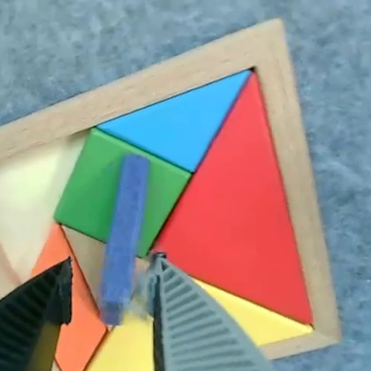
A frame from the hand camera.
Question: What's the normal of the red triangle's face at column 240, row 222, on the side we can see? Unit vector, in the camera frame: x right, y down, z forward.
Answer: x=0.21, y=0.30, z=-0.93

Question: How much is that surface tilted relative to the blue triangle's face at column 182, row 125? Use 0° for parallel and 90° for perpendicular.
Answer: 2°

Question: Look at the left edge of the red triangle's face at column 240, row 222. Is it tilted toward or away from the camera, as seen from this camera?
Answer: Toward

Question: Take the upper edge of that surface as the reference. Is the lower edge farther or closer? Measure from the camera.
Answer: Farther

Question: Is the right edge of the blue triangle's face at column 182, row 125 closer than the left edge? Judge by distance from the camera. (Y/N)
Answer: N

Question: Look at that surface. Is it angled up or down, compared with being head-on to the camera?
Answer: Down

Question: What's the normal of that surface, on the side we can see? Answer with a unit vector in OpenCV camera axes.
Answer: x=0.18, y=0.29, z=-0.94

